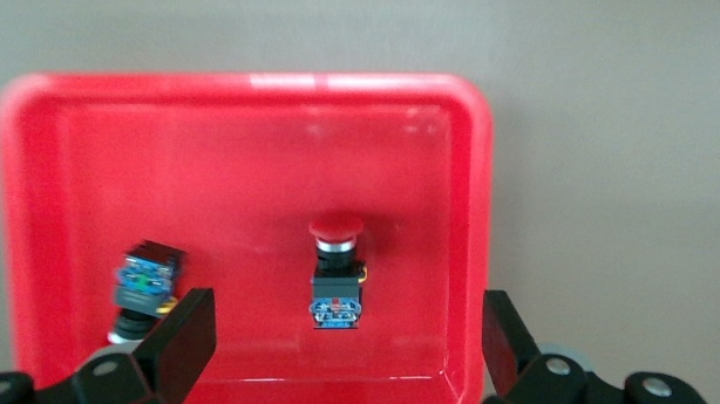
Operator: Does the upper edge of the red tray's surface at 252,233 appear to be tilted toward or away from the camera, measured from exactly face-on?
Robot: Toward
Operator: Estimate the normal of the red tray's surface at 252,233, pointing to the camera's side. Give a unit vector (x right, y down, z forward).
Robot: (0.00, 0.27, -0.96)
